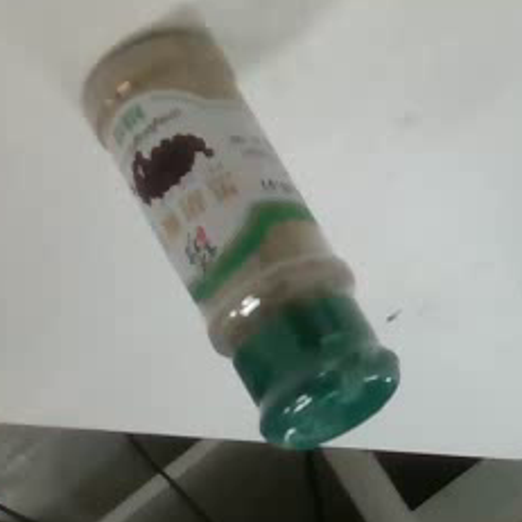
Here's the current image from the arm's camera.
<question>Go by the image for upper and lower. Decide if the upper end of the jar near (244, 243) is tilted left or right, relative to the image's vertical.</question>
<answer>Left</answer>
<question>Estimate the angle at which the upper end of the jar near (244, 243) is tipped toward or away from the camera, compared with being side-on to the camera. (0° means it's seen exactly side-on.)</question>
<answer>28° away</answer>
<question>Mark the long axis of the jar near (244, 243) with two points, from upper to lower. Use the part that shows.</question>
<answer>(132, 39) and (345, 431)</answer>
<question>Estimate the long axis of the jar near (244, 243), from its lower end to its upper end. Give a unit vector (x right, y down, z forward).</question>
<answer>(-0.42, -0.80, 0.44)</answer>
